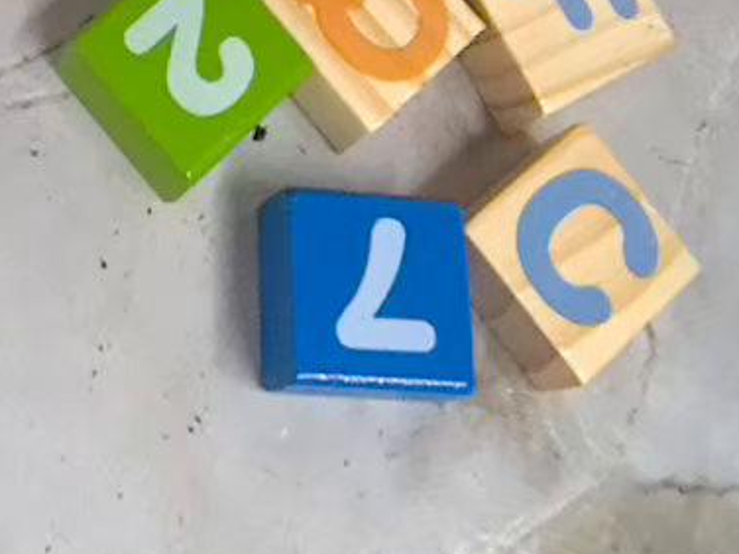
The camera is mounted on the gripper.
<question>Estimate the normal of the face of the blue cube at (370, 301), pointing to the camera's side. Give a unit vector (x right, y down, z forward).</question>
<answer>[0.40, -0.12, -0.91]</answer>
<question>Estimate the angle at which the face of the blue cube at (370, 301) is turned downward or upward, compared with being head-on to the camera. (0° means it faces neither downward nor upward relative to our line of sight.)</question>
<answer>Upward by 6°.</answer>
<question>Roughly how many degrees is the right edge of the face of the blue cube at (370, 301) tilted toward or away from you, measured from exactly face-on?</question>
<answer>Away from me by 24°.</answer>
